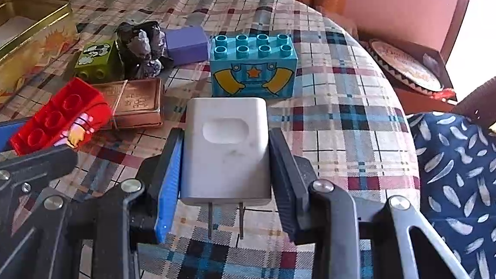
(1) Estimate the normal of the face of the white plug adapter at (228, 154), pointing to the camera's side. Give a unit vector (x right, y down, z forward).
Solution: (0.03, -0.35, -0.94)
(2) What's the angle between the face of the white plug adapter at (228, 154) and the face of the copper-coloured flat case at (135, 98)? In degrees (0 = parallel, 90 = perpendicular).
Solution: 18 degrees
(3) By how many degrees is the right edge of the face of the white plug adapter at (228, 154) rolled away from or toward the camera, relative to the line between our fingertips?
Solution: 3 degrees toward
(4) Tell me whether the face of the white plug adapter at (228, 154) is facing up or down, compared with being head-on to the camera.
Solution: Up
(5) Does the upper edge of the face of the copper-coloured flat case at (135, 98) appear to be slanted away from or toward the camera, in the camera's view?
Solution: Away
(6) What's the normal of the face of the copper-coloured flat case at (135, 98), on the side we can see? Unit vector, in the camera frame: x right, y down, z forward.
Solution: (0.04, -0.62, -0.78)
